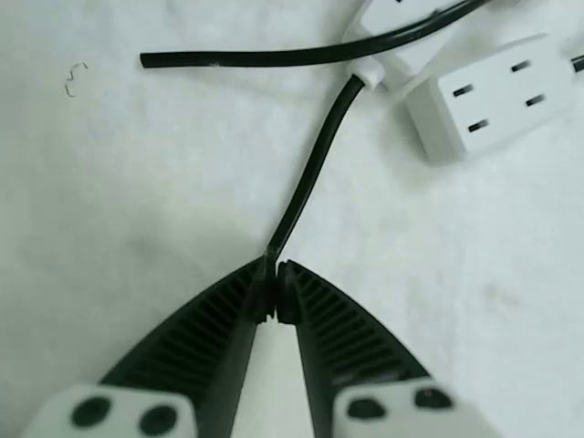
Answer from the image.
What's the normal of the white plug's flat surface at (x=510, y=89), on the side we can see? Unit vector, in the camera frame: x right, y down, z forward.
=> [0.13, -0.06, -0.99]
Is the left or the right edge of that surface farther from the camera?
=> Right.
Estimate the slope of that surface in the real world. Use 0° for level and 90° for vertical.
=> 2 deg.
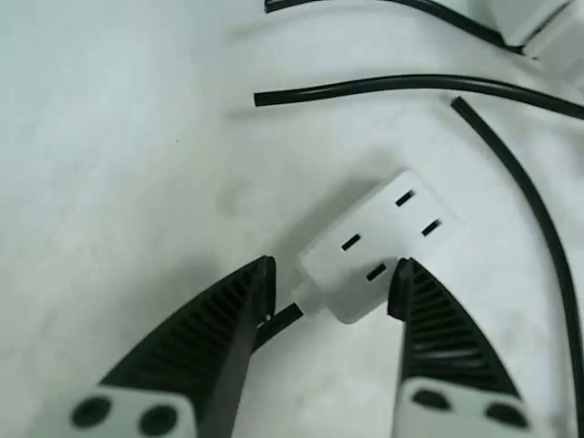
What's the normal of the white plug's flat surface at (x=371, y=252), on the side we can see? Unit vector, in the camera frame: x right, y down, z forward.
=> [-0.07, -0.13, -0.99]
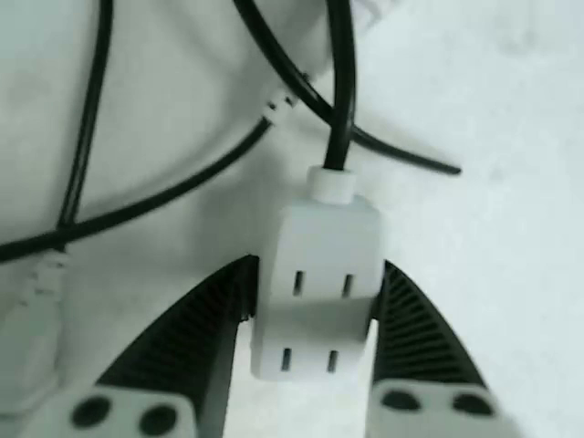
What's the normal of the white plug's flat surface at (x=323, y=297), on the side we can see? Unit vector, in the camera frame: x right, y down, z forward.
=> [0.10, 0.24, -0.96]
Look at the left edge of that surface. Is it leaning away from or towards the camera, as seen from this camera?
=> Towards.
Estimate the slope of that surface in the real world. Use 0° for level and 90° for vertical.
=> 7 deg.
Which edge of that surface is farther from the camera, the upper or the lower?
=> Lower.
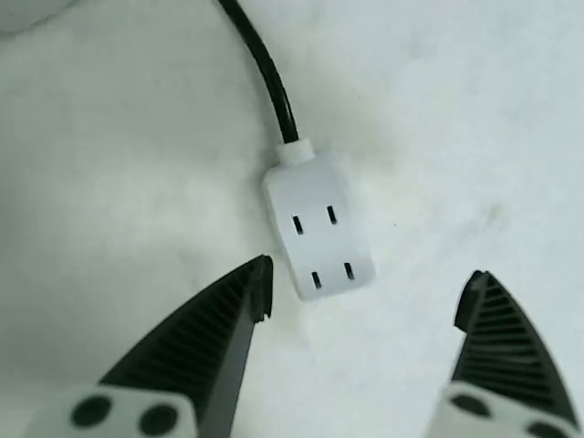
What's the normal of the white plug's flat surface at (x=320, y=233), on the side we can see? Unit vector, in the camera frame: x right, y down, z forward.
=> [0.01, 0.31, -0.95]
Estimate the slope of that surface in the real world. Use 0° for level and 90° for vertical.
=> 4 deg.
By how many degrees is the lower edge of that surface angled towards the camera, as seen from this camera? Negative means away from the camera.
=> -20
